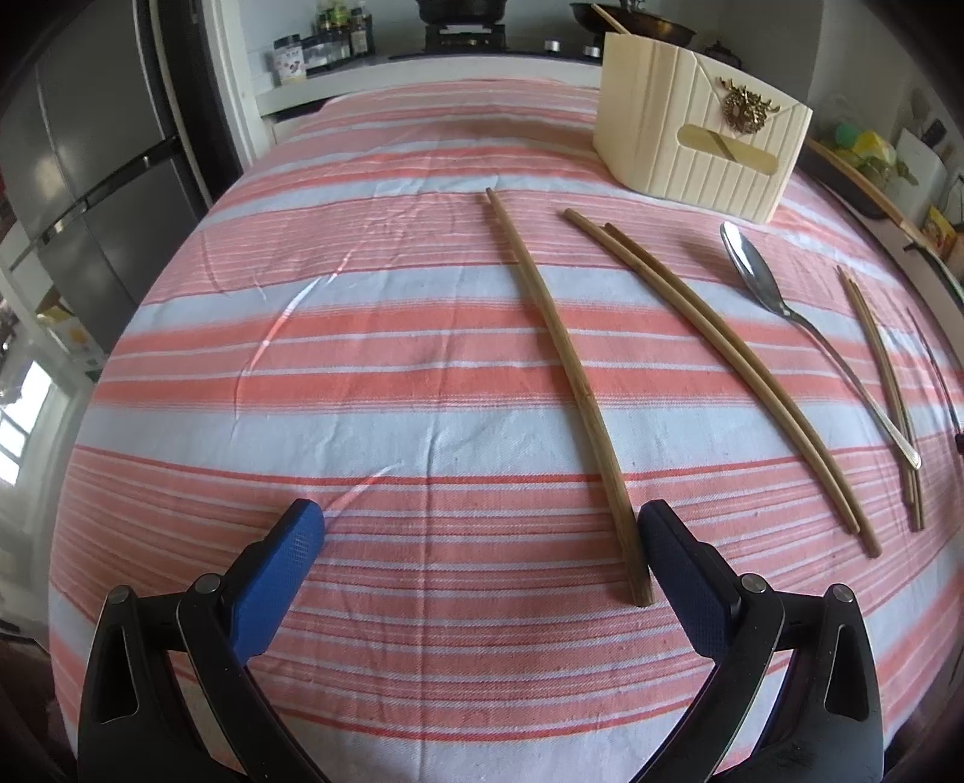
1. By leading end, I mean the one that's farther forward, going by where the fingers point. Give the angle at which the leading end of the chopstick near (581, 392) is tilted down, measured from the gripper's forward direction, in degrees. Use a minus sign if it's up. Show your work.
Ends: upper (489, 187); lower (649, 605)
Axis, lower to upper (right, down, forward): x=-0.19, y=-0.82, z=0.54
Fingers: x=-0.02, y=-0.24, z=0.97
Result: -42
